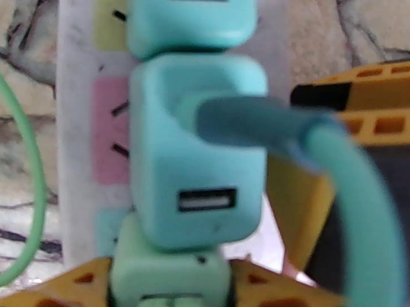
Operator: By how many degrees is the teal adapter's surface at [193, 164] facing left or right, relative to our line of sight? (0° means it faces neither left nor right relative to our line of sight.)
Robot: 11° right
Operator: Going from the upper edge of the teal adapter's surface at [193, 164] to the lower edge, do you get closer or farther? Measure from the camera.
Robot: farther
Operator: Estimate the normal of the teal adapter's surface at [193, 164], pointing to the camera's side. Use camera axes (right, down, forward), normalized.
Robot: [0.21, 0.18, -0.96]
